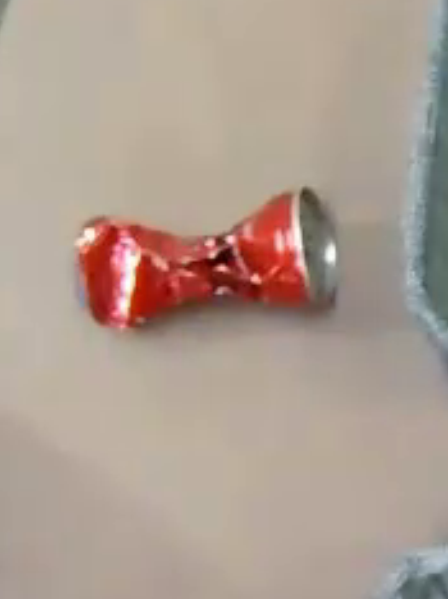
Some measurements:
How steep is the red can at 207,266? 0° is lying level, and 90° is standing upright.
1°
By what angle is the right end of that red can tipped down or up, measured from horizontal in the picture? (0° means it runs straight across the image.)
Up by 7°
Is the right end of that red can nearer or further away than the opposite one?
Nearer
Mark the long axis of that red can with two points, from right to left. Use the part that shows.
337,251 and 78,283
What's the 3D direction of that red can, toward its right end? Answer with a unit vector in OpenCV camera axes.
(0.89, -0.10, -0.44)
